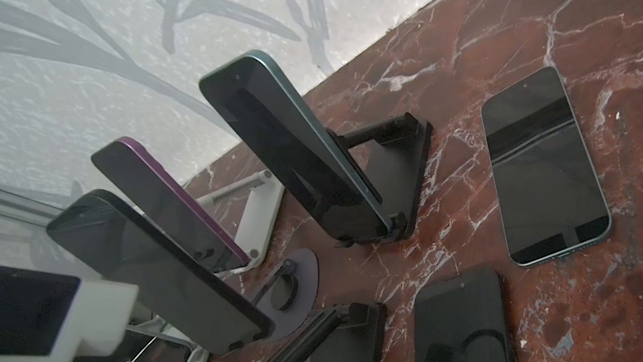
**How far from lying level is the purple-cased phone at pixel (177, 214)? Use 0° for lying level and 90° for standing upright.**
63 deg.

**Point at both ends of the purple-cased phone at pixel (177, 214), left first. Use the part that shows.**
(105, 145) and (236, 272)

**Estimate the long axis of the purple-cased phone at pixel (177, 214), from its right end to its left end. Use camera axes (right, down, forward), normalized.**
x=-0.56, y=-0.79, z=-0.22

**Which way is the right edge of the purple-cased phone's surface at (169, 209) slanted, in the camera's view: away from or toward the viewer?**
Toward.

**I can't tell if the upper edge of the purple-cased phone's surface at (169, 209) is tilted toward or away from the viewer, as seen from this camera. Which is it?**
Toward.

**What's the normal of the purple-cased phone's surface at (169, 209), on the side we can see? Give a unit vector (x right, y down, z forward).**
x=-0.52, y=0.55, z=-0.65

